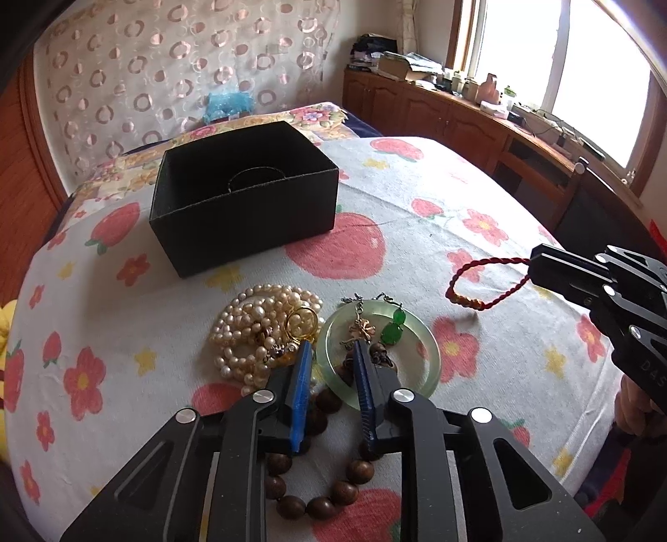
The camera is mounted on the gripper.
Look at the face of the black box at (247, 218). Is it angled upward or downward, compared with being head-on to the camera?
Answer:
Down.
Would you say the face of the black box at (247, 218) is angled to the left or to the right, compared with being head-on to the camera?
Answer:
Right.
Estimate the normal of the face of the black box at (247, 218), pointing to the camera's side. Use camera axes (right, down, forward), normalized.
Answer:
[0.44, 0.72, -0.54]
